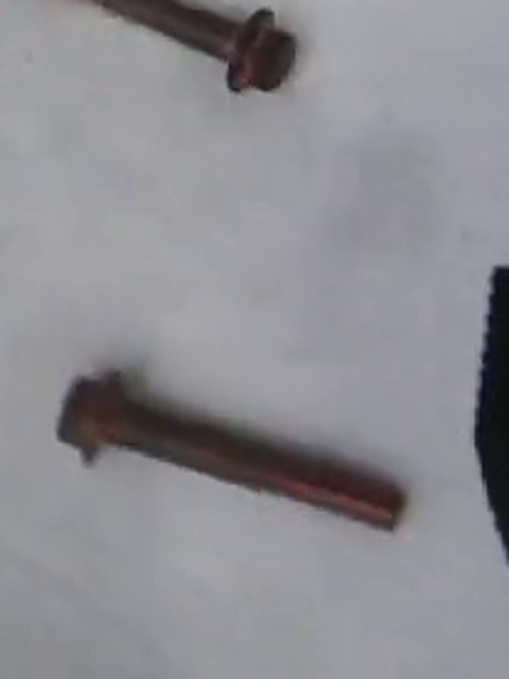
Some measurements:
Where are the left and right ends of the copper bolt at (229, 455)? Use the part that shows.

(64, 404) and (401, 509)

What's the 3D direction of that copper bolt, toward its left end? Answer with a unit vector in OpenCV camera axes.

[-0.96, -0.26, 0.05]

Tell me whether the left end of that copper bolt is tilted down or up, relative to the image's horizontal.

Up.

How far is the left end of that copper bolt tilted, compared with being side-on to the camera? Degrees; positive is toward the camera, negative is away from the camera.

-3

